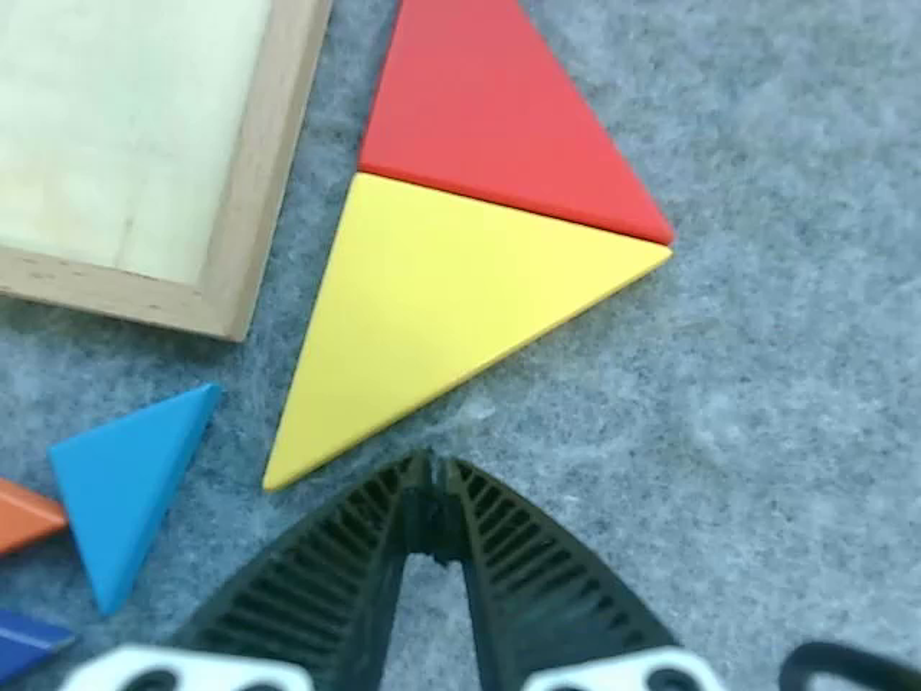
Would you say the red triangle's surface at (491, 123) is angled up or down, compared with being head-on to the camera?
Up.
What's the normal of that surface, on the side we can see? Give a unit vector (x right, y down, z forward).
[-0.02, -0.16, -0.99]
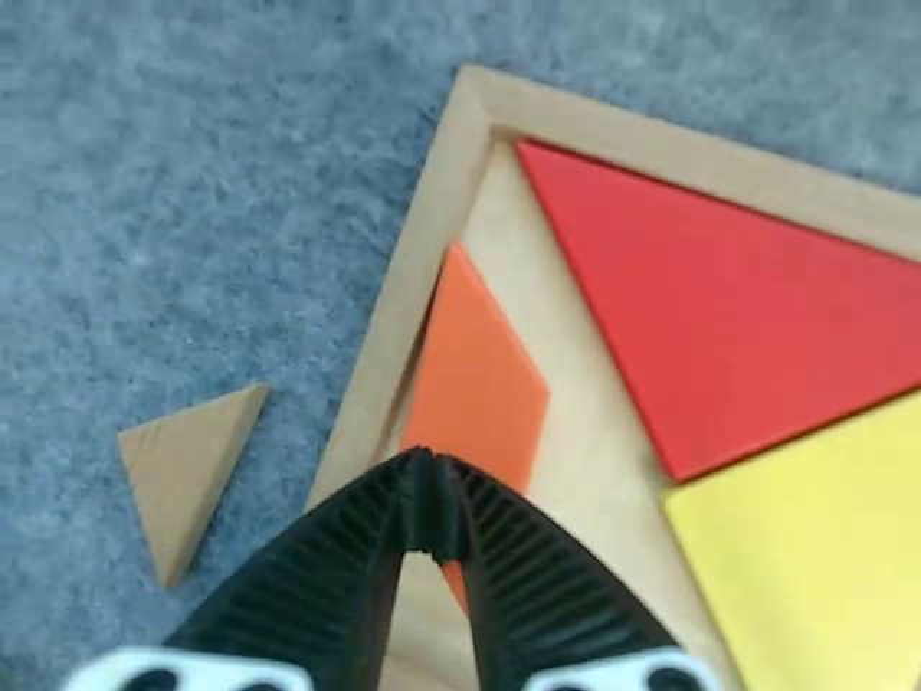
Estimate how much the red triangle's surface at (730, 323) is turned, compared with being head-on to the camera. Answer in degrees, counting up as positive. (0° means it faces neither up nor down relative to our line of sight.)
3
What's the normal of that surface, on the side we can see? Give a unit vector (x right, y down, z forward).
[-0.19, -0.02, -0.98]
